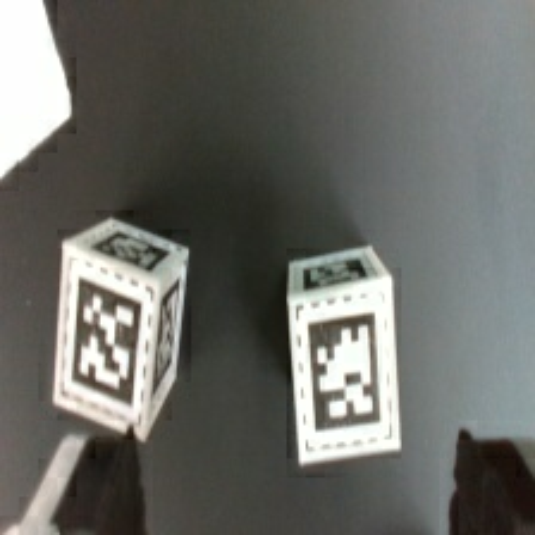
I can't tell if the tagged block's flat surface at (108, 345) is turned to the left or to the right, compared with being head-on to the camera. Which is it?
To the left.
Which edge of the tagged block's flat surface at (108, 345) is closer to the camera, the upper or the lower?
The upper edge.
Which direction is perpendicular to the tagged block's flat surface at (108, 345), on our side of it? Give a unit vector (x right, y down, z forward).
(-0.09, 0.19, -0.98)
